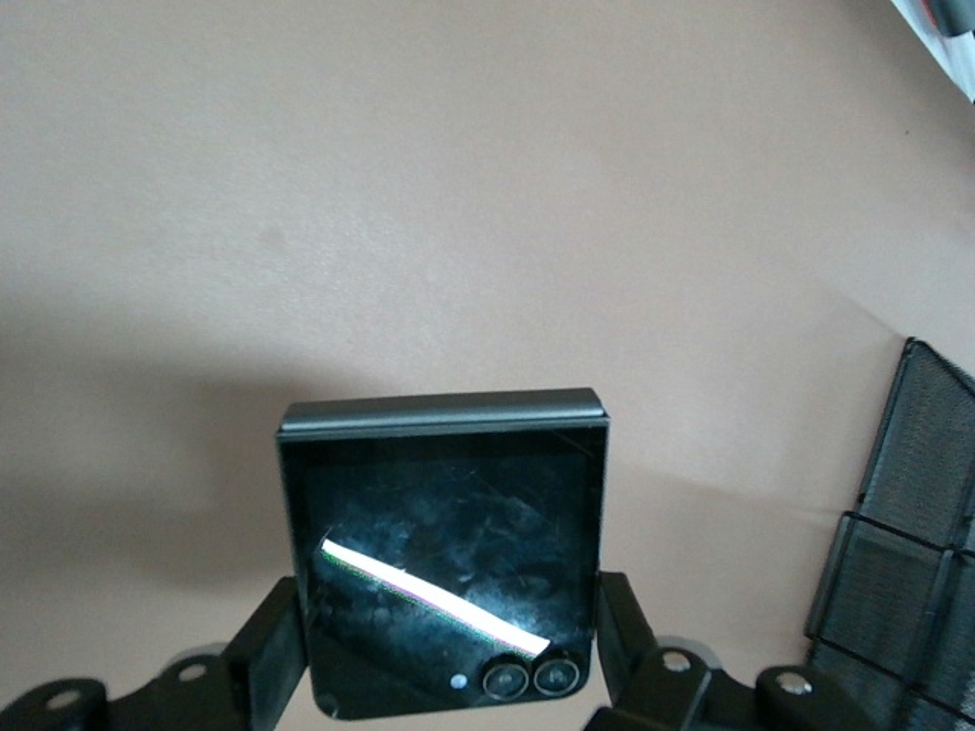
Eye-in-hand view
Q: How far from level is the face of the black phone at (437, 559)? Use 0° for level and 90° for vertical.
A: 22°
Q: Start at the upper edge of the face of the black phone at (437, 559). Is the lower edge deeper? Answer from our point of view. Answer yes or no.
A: yes
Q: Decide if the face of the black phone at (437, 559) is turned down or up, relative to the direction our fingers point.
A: down
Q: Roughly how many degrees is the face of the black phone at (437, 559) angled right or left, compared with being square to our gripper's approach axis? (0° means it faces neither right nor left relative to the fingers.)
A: 7° right
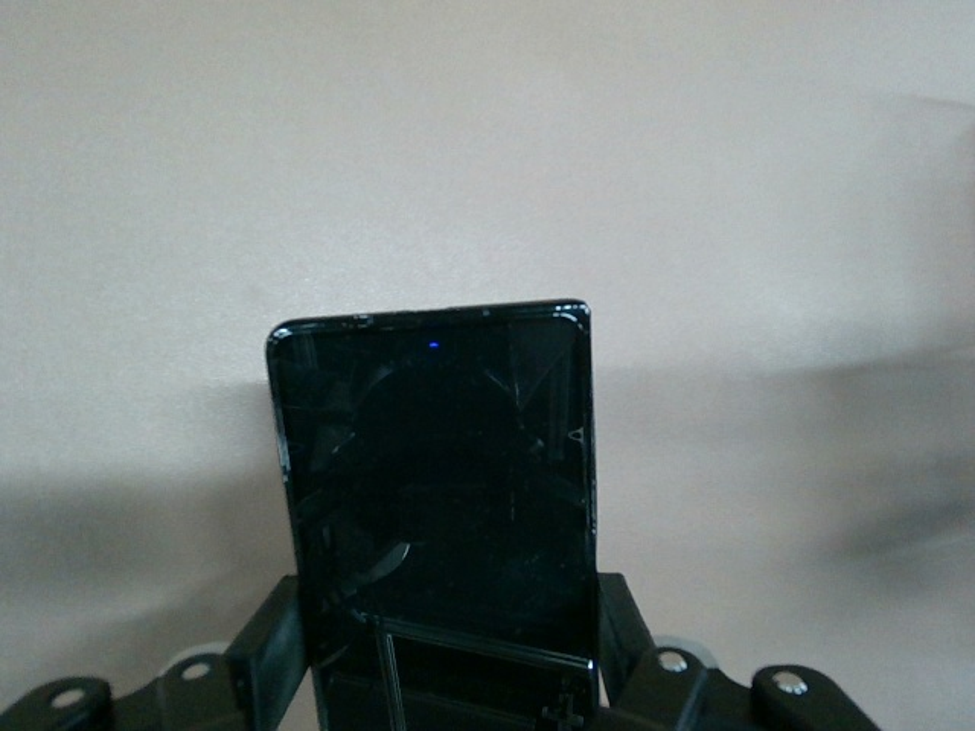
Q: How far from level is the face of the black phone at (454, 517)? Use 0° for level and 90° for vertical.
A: 24°
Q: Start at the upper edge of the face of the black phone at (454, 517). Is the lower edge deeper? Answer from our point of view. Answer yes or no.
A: yes
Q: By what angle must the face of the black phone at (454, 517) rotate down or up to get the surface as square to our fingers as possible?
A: turn it 6° up
